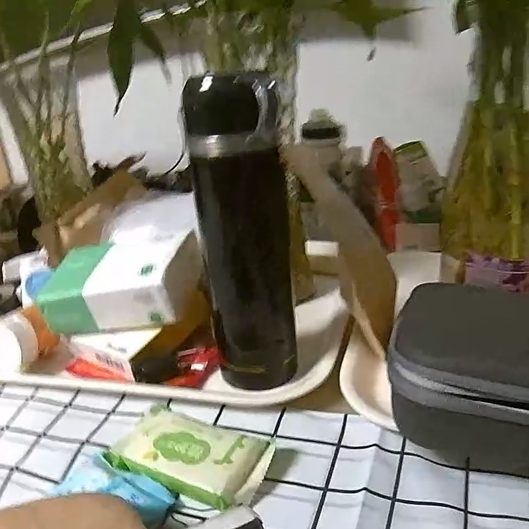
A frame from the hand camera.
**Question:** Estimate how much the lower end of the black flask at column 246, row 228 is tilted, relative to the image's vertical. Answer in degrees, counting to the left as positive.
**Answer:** -7

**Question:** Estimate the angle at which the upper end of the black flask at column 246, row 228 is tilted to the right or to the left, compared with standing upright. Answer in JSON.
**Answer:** {"direction": "none", "degrees": 0}

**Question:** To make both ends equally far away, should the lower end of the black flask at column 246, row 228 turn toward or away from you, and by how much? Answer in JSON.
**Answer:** {"turn": "toward", "degrees": 24}

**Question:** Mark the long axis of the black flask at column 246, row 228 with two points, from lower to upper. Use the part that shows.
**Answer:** column 264, row 389 and column 228, row 71

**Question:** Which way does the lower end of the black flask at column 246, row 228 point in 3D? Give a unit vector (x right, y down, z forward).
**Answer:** (0.08, 0.90, 0.43)

